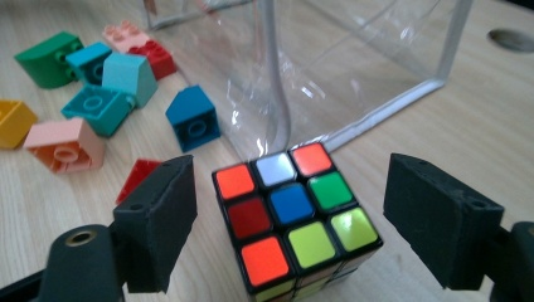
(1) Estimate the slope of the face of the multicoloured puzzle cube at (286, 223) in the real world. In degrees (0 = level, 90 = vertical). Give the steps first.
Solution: Normal (right, down, forward): [0.01, -0.58, -0.81]
Up: [0.00, -0.61, -0.79]
Result: 2°
